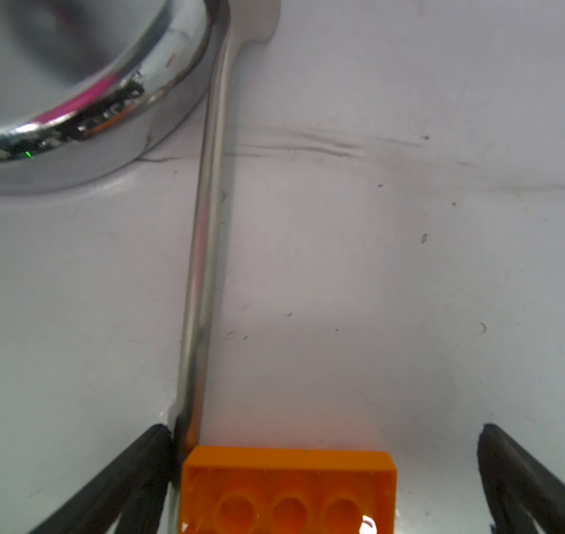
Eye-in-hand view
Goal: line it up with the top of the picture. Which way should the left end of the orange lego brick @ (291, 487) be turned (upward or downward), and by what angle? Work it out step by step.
Ends: left (178, 490); right (398, 485)
Result: Turn it upward by 1°
